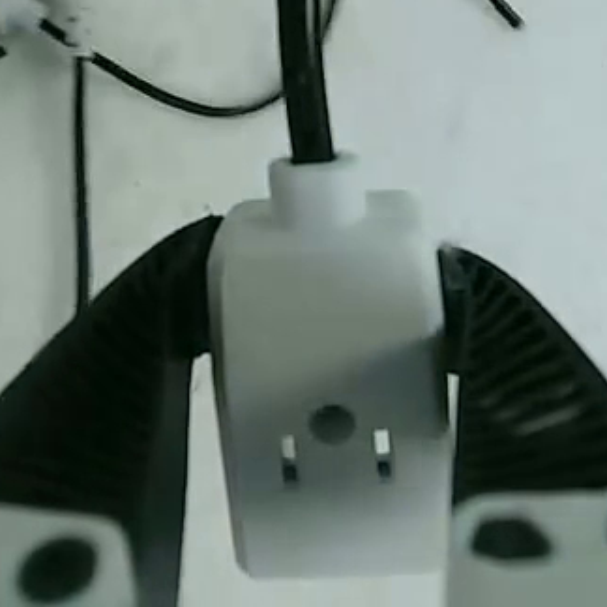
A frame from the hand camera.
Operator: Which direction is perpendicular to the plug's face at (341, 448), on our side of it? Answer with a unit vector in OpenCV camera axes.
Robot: x=-0.05, y=0.29, z=-0.96
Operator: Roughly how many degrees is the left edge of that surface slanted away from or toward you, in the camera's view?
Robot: 0°.
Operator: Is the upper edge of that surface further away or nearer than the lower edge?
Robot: Nearer.
